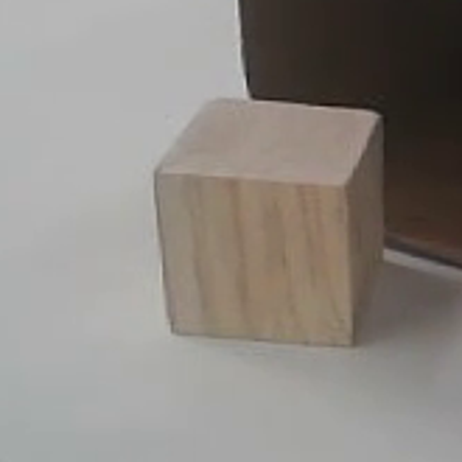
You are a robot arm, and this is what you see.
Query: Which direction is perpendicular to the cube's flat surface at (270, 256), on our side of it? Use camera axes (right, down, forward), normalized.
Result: x=-0.28, y=0.47, z=-0.83
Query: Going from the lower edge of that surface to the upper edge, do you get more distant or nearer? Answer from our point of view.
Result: Nearer.
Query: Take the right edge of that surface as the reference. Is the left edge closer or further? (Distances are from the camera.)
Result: Further.
